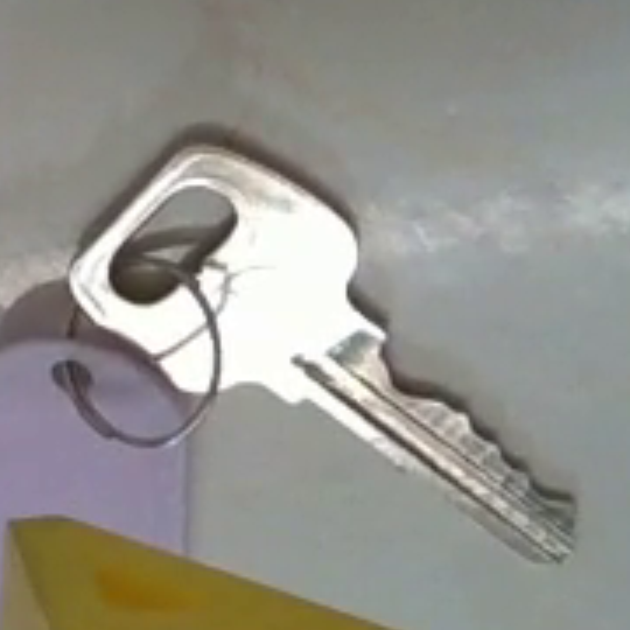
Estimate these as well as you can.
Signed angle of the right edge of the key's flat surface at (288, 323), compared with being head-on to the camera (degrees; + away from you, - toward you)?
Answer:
-8
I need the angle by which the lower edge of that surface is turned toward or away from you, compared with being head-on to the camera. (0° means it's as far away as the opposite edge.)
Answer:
33 degrees away from me
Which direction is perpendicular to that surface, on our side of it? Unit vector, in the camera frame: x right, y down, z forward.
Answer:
(-0.10, 0.53, -0.84)
